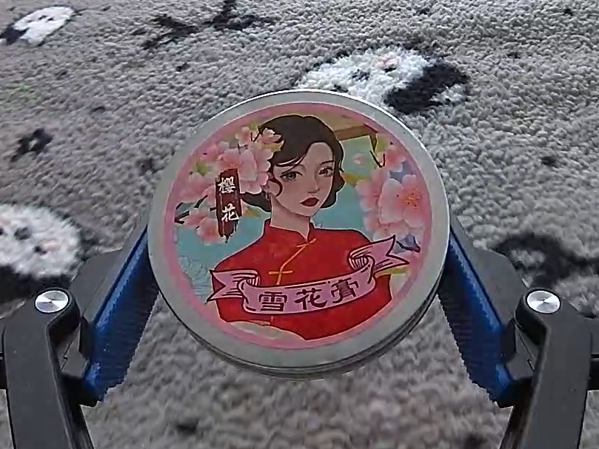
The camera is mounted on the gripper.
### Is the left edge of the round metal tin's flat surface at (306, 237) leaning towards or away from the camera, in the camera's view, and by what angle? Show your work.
Normal (right, down, forward): [-0.10, -0.37, -0.92]
Result: 5 degrees away from the camera

